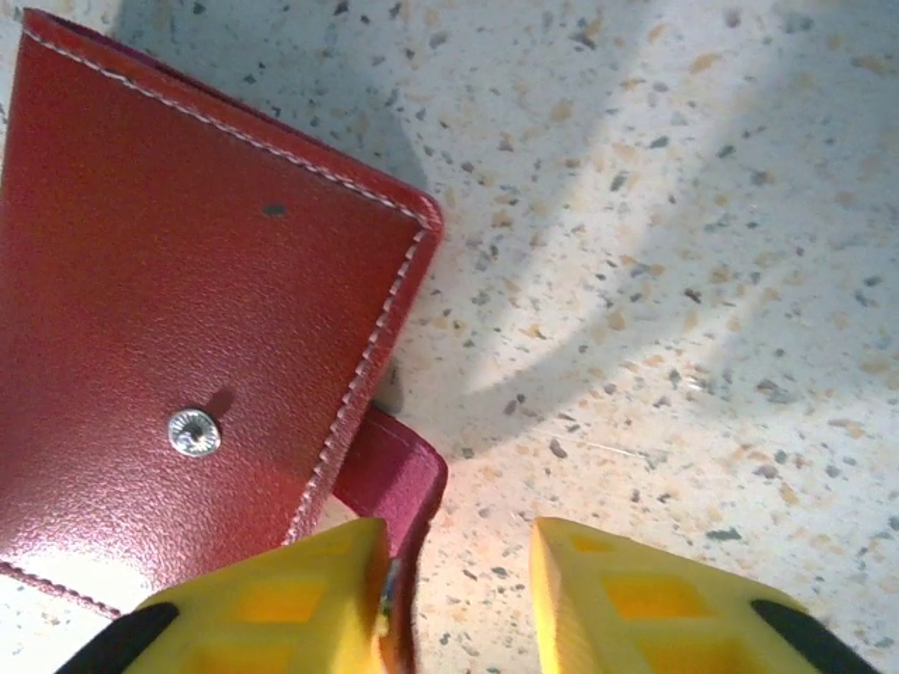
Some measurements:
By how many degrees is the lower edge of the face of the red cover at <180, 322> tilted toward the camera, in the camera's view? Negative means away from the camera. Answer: -13
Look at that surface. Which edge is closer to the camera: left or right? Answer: Right.
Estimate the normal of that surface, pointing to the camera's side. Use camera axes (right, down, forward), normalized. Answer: (-0.09, 0.22, -0.97)
